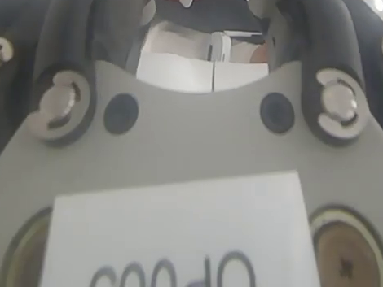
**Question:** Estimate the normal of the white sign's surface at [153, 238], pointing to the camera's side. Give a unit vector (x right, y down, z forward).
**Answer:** (-0.06, -0.33, -0.94)

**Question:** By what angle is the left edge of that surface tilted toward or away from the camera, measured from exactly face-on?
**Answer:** 7° away

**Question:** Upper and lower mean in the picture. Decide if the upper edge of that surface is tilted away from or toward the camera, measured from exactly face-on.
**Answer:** away

